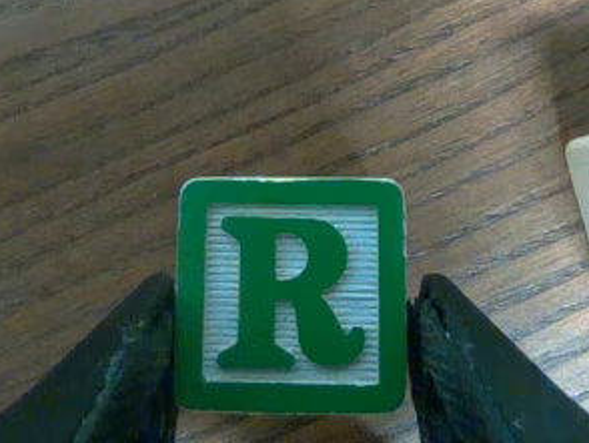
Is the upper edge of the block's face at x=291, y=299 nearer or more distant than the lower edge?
nearer
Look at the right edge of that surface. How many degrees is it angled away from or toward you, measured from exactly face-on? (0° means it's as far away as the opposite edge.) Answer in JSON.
{"direction": "none", "degrees": 0}
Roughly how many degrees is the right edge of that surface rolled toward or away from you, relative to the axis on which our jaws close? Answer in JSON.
{"direction": "none", "degrees": 0}
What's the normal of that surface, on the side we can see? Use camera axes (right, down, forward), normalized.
[0.01, 0.07, -1.00]
